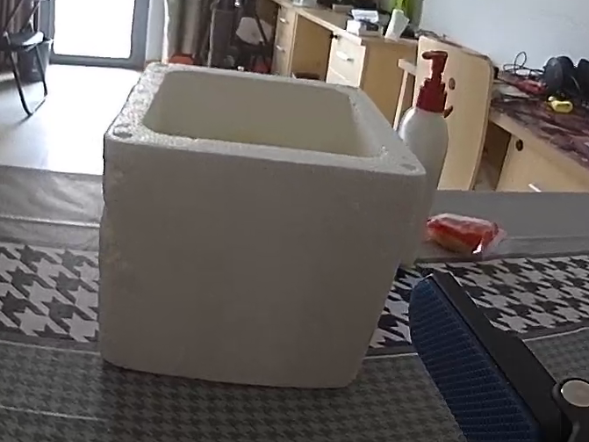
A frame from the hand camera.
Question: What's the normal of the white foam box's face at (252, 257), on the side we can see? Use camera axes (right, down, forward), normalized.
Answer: [0.10, 0.50, -0.86]

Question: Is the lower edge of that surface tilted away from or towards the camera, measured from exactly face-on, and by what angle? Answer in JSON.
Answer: {"direction": "away", "degrees": 34}

